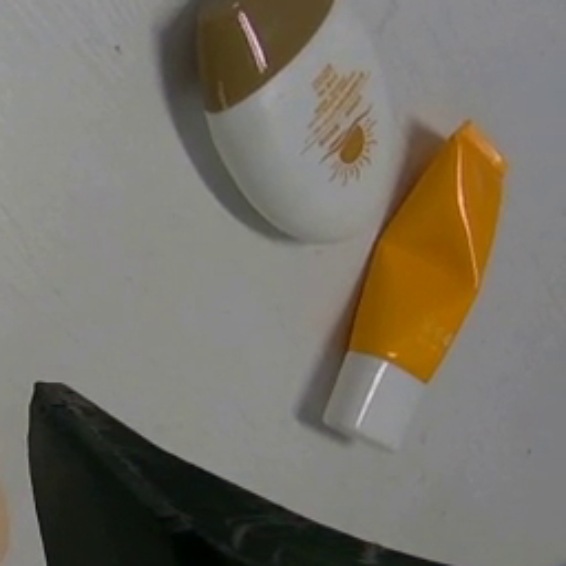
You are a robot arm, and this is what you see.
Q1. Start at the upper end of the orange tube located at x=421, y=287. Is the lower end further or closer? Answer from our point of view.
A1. Closer

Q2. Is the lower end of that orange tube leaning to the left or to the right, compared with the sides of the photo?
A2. Left

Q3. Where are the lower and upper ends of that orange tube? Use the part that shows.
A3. x=360, y=438 and x=487, y=125

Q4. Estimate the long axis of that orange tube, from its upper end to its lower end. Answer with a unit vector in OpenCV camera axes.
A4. [-0.33, 0.92, -0.19]

